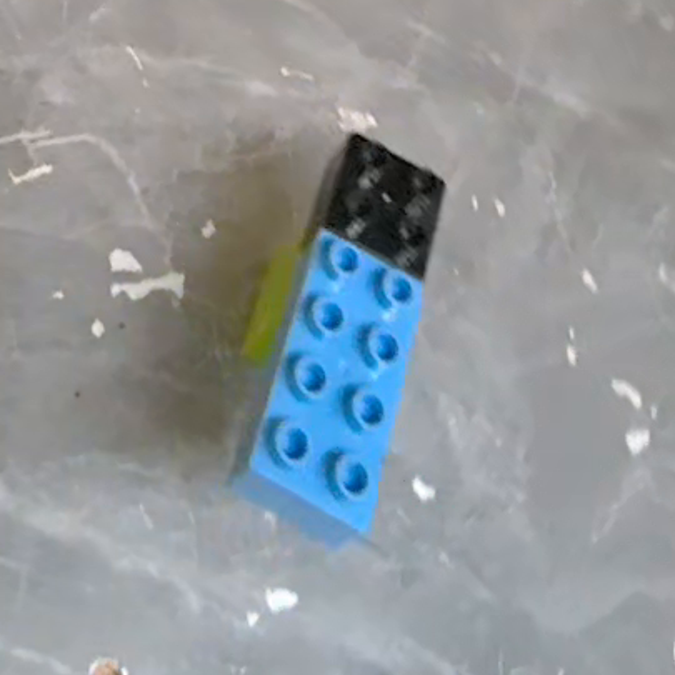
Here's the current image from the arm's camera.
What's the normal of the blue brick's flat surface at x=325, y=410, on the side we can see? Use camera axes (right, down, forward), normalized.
(0.35, -0.32, -0.88)

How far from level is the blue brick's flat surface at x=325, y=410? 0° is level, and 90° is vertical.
2°

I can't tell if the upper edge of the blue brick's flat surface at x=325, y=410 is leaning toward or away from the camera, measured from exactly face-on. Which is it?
Away from the camera

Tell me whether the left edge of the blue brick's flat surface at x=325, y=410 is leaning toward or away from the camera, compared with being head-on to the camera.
Toward the camera

